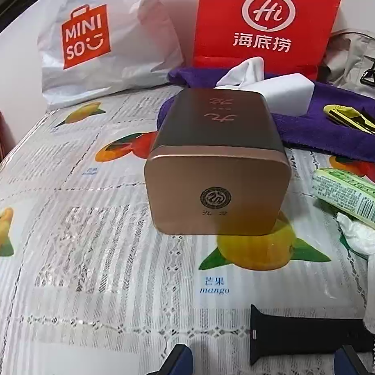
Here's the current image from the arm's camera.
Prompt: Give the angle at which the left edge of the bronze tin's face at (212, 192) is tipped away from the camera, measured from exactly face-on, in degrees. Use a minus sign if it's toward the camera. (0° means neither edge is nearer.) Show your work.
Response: Normal (right, down, forward): [-0.06, 0.60, -0.80]
Result: 0

